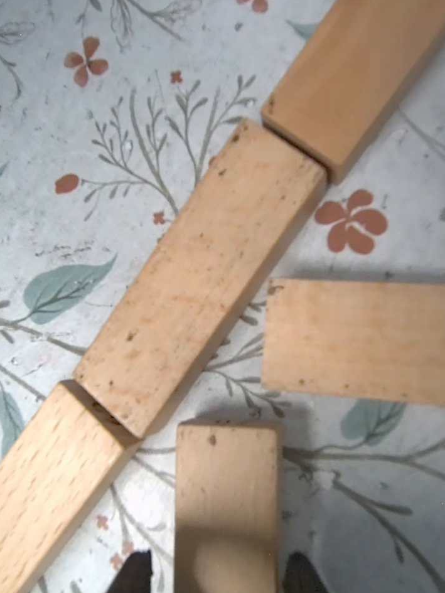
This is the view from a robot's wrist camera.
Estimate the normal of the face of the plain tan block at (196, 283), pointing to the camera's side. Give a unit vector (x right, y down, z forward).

[-0.20, -0.14, -0.97]

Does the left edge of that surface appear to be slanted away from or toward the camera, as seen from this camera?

Away

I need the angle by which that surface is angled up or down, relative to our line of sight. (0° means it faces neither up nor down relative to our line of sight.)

Up by 10°

